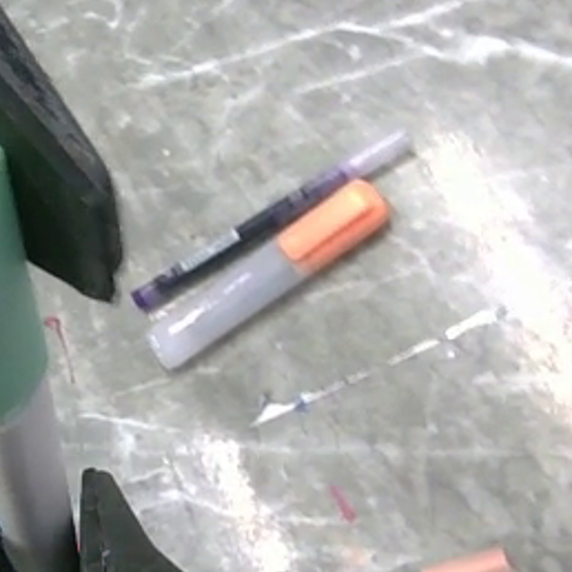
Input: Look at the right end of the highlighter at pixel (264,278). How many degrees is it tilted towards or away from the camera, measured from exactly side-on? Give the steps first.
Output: Ends: right (380,194); left (156,357)
Axis, left to right (right, down, forward): x=0.80, y=-0.58, z=-0.12
Result: 8° towards
